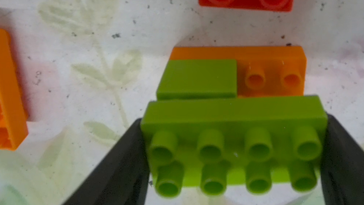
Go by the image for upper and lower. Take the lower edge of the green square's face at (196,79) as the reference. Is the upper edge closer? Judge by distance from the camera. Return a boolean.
false
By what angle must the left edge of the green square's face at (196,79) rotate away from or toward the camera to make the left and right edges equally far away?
turn it 6 degrees toward the camera
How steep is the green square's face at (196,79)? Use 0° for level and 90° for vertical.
90 degrees
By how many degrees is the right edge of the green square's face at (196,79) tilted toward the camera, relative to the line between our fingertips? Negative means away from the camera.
0
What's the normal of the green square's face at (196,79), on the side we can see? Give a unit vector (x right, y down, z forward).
(-0.10, -0.71, -0.70)
